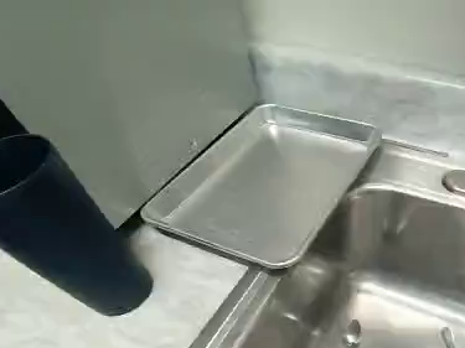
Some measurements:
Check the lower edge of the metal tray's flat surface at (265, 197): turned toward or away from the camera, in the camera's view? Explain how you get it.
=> Normal (right, down, forward): (-0.25, -0.81, -0.53)
Result: toward the camera
